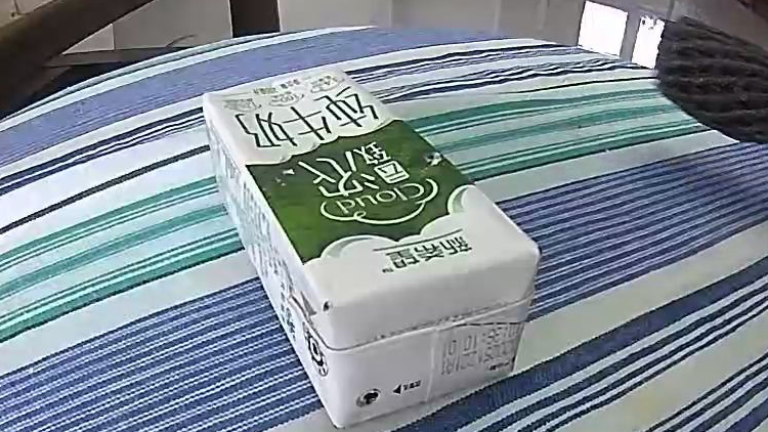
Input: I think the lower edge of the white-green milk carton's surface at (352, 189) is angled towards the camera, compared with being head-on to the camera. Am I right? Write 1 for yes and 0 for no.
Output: 1
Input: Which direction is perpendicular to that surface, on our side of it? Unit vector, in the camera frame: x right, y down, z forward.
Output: (-0.01, -0.83, -0.56)
